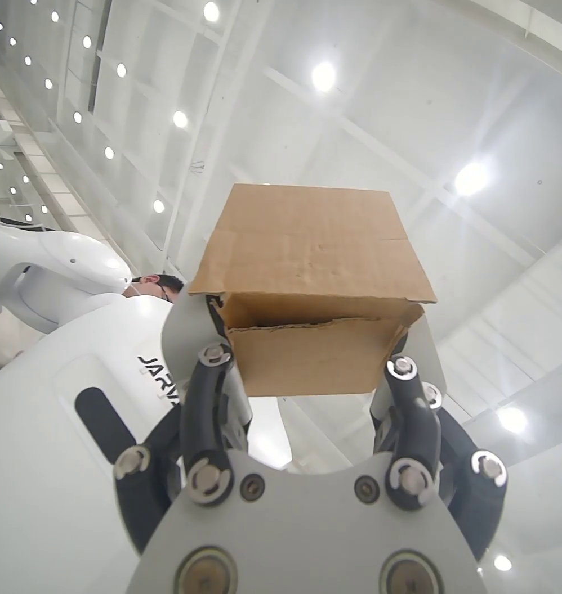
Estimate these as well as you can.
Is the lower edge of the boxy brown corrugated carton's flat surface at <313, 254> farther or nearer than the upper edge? nearer
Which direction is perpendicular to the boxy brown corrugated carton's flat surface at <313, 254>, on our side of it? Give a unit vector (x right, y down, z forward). (-0.04, -0.65, -0.76)
